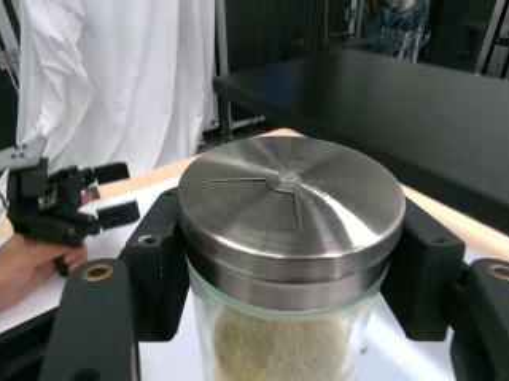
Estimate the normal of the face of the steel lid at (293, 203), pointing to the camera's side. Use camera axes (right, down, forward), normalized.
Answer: (0.02, -0.82, -0.57)
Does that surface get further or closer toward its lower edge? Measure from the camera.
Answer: Closer
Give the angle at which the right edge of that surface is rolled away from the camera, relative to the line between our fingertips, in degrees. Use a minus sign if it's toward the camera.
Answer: 0
